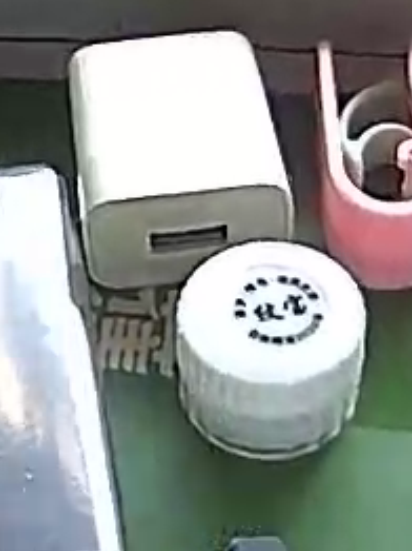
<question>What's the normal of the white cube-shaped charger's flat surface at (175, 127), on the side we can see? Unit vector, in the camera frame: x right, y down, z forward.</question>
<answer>x=-0.01, y=-0.66, z=-0.75</answer>
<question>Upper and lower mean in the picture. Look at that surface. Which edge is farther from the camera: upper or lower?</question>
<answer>the upper edge</answer>
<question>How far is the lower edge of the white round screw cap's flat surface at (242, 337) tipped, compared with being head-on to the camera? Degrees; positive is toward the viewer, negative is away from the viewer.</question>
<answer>38</answer>
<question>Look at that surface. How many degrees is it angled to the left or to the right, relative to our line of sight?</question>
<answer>0°</answer>
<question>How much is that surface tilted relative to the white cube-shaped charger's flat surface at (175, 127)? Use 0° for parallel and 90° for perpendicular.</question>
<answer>1°</answer>
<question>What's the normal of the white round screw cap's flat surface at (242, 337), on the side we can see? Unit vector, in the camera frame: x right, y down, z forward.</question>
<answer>x=-0.02, y=-0.65, z=-0.76</answer>
